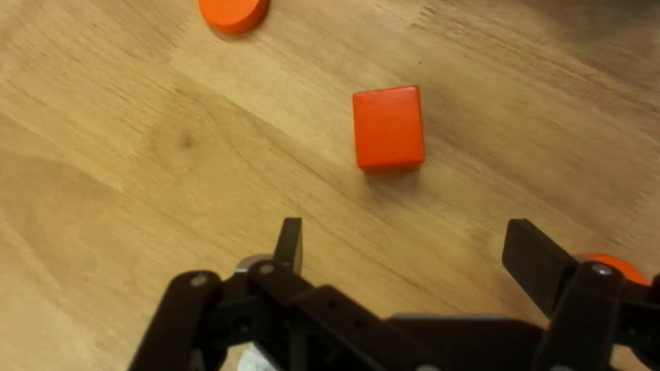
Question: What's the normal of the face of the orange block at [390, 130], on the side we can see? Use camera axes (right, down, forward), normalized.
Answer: (-0.19, -0.05, -0.98)

